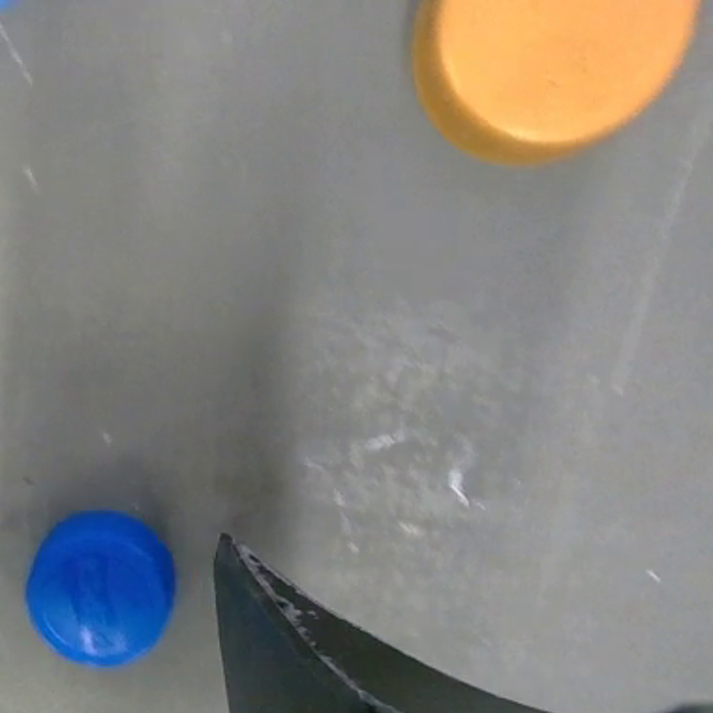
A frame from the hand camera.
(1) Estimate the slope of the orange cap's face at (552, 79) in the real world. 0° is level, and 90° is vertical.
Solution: 1 degree
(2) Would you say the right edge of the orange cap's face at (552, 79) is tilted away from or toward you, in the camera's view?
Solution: away
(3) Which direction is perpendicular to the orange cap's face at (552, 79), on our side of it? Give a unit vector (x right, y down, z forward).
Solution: (0.17, 0.10, -0.98)
